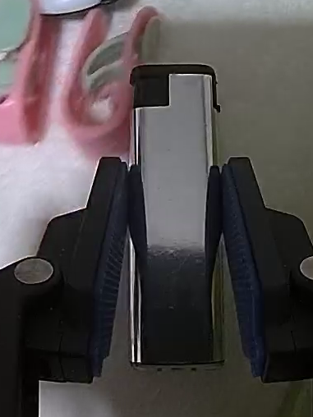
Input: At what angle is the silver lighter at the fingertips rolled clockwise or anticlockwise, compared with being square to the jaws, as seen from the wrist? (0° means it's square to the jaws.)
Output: 1° clockwise
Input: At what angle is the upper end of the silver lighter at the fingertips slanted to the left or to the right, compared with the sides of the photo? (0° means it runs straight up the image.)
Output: 0°
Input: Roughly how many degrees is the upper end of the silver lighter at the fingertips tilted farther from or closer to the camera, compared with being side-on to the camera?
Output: 10° farther
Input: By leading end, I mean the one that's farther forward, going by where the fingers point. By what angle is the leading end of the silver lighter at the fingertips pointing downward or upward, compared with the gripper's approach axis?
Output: 47° up
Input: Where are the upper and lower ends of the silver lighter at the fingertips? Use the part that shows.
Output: (174,64) and (172,366)
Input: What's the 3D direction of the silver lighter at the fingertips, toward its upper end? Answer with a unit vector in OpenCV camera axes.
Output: (0.02, -0.99, 0.17)
